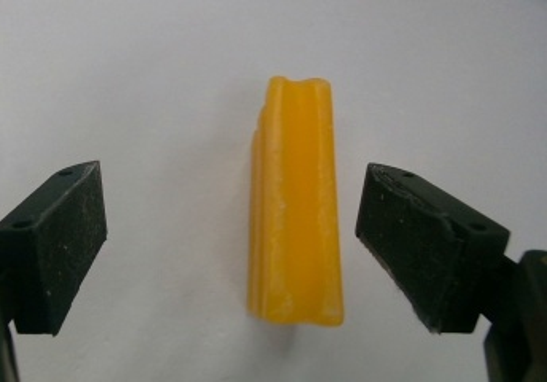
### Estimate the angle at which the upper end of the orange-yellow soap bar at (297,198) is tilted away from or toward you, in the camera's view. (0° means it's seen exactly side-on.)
19 degrees away from me

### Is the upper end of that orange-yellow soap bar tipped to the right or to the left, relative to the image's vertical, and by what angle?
1 degree to the left

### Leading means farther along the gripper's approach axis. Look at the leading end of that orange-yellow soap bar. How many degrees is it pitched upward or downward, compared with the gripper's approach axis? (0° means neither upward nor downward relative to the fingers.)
55 degrees upward

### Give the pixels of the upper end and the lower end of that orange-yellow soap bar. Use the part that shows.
(295,74) and (298,323)

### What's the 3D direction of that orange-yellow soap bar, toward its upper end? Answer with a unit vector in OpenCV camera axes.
[0.01, -0.95, 0.31]

